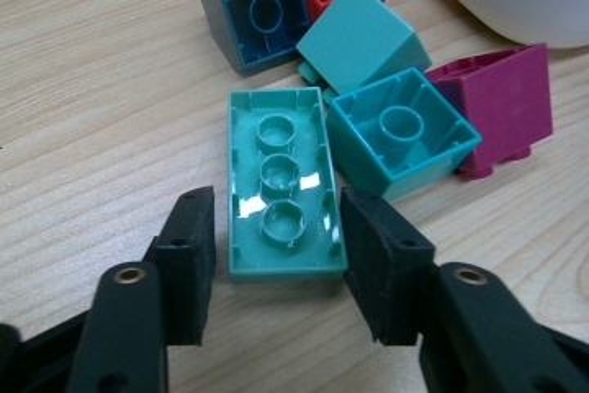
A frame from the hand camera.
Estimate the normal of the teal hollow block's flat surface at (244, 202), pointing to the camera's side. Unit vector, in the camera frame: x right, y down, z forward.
[0.09, -0.43, -0.90]
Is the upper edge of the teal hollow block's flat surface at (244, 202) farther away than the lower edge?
yes
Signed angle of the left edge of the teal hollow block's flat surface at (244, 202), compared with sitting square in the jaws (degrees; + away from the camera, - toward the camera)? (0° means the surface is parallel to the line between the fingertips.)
2
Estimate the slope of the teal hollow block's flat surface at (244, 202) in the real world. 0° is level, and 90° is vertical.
1°
